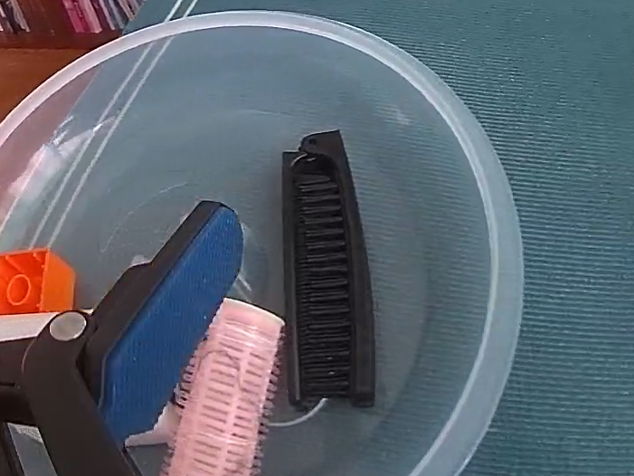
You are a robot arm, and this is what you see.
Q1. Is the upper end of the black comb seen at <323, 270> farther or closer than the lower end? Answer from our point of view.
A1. farther

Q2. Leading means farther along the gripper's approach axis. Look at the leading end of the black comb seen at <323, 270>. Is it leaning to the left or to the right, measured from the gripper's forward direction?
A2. left

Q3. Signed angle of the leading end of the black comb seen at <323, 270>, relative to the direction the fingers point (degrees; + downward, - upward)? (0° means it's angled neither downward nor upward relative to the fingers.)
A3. -26

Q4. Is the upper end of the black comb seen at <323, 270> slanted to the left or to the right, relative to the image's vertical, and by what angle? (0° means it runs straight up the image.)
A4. 4 degrees left

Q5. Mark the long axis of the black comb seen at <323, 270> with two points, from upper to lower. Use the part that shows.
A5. <317, 130> and <335, 407>

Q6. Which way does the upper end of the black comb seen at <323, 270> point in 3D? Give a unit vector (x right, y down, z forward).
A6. (-0.02, -0.86, 0.51)

